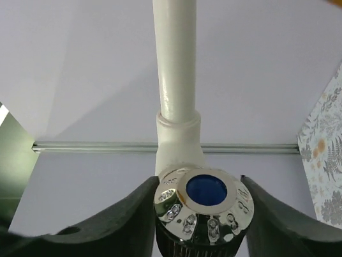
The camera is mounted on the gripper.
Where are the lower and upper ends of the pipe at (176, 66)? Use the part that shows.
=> (180, 123) and (173, 0)
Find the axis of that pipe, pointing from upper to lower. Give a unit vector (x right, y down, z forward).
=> (0.07, 0.83, 0.55)
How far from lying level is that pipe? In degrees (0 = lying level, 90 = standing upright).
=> 1°.
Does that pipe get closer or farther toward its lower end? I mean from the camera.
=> Farther.
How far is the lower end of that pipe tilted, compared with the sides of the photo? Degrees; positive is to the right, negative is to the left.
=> 3
